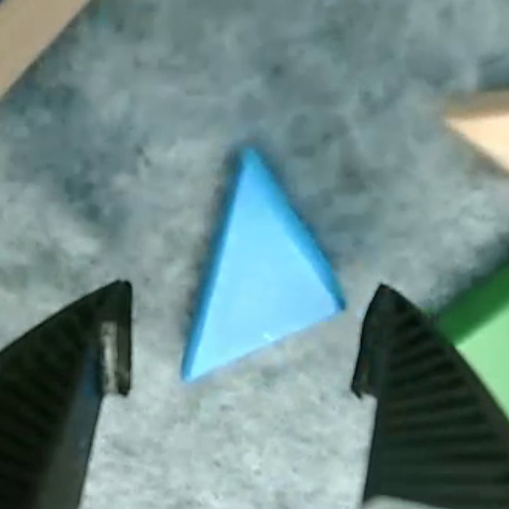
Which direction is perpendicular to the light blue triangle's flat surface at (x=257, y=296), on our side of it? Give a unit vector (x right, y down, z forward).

x=0.00, y=0.55, z=-0.84

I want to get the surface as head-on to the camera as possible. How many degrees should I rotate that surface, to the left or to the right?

0°

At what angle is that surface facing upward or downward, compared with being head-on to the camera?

36° down

